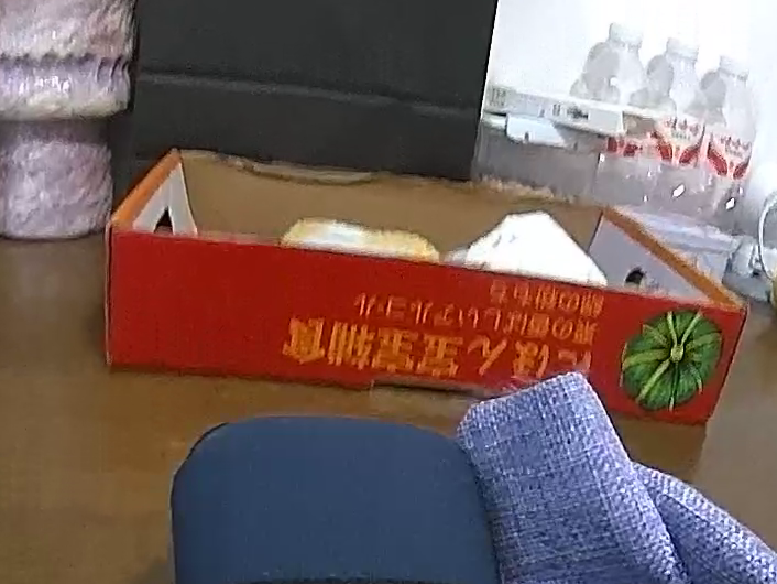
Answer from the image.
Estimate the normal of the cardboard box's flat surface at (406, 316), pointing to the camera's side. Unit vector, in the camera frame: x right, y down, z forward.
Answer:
(0.10, 0.35, -0.93)
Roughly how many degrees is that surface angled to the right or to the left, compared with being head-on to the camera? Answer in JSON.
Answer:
{"direction": "right", "degrees": 7}
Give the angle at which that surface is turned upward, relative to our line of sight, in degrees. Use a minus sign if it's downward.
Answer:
-22
